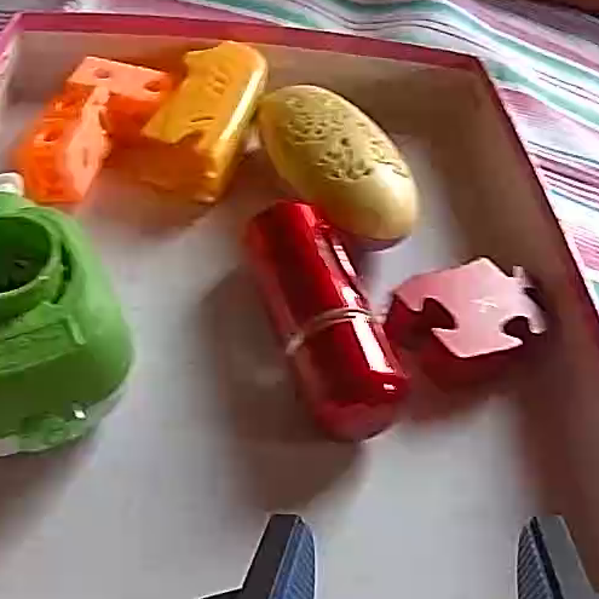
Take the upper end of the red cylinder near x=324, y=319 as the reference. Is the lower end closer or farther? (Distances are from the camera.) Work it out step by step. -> Ends: lower x=372, y=435; upper x=278, y=202
Axis, upper to lower (right, down, forward): x=0.29, y=0.75, z=-0.59
Result: Closer
